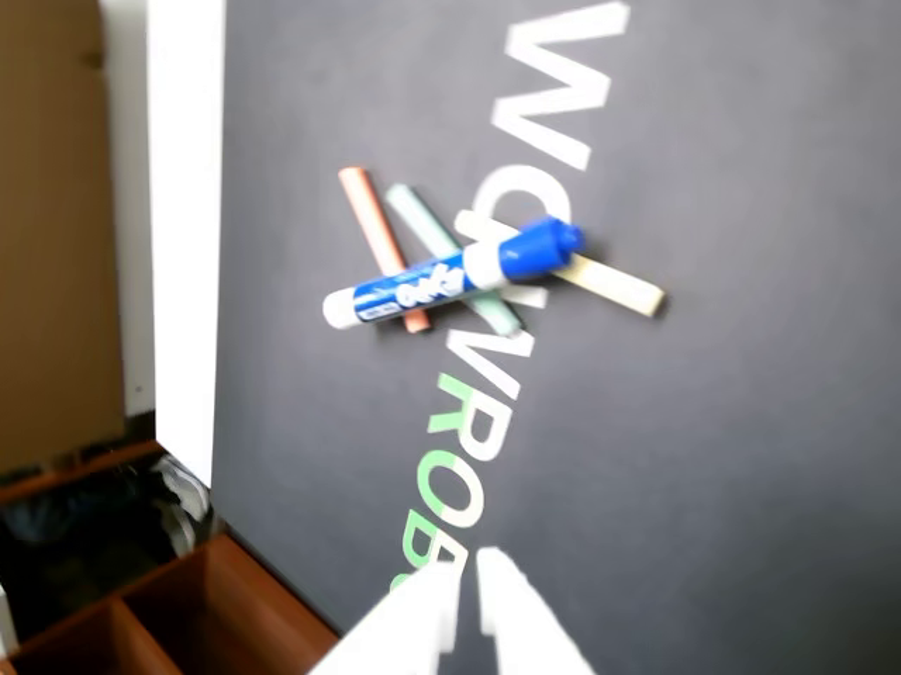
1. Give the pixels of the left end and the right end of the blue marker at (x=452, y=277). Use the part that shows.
(x=324, y=315) and (x=583, y=237)
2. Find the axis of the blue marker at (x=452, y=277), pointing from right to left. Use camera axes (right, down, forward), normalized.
(-0.80, 0.17, 0.57)
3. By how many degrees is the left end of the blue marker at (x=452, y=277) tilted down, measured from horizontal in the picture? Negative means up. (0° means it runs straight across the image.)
17
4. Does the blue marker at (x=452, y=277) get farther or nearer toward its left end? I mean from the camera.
farther
